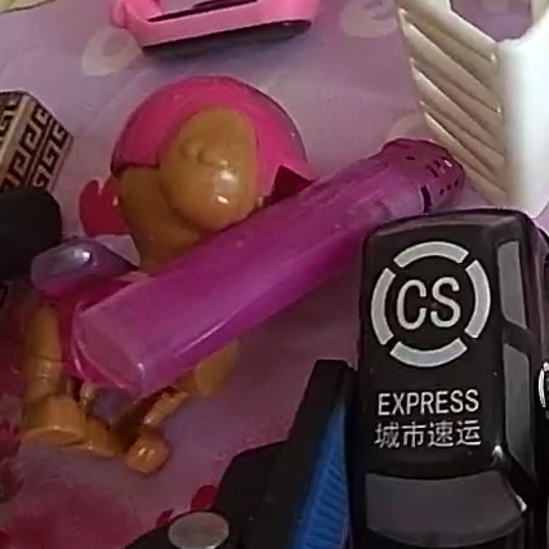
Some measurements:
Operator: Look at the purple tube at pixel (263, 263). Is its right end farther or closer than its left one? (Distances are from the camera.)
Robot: farther
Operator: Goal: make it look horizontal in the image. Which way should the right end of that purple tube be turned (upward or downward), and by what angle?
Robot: turn it 32 deg down
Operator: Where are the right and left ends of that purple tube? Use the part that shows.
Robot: (448, 146) and (80, 380)
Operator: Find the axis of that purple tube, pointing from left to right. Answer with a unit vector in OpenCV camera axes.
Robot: x=0.69, y=-0.46, z=0.56
